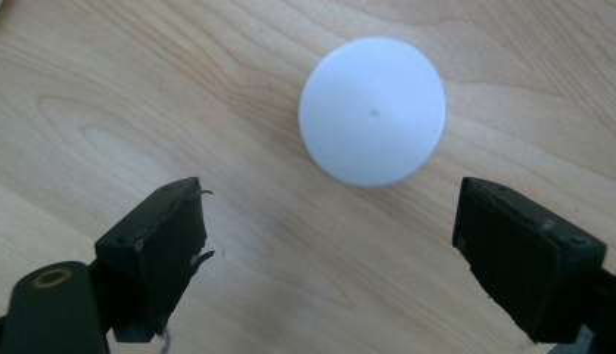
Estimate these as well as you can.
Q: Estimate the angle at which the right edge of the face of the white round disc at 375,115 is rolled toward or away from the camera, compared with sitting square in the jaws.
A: 2° toward the camera
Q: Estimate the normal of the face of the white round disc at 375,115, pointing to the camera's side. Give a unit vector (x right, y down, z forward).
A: x=-0.01, y=0.24, z=-0.97
